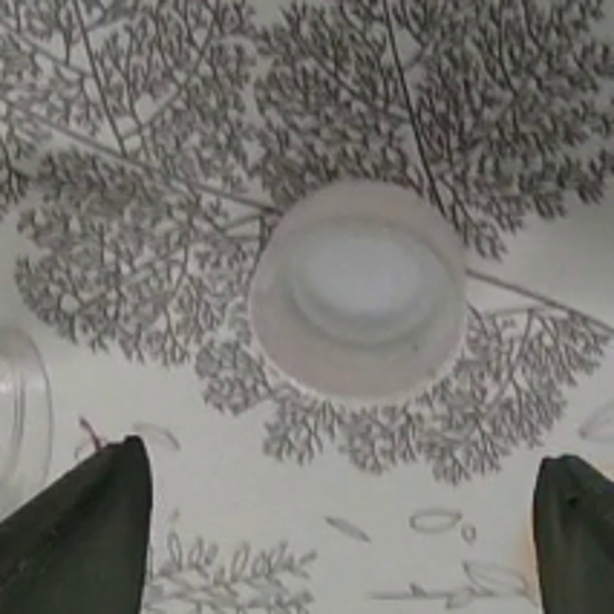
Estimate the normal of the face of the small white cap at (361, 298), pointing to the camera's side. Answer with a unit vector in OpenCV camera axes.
[-0.11, 0.50, -0.86]
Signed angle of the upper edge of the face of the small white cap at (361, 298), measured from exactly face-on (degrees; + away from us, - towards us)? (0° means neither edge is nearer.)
-30
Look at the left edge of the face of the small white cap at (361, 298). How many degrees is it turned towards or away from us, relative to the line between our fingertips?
Away by 4°.
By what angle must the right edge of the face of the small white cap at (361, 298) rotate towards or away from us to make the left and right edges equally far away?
Turn it away from us by 5°.
